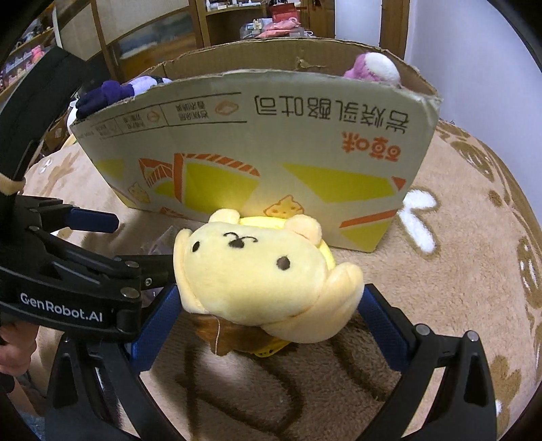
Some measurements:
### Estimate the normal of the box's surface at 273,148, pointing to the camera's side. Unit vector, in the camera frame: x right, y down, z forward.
[-0.26, 0.81, -0.52]

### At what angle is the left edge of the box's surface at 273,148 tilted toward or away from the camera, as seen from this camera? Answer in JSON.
{"direction": "away", "degrees": 18}

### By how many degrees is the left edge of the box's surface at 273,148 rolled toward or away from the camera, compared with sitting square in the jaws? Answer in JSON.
{"direction": "away", "degrees": 15}

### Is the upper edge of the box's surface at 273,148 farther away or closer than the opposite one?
Closer.

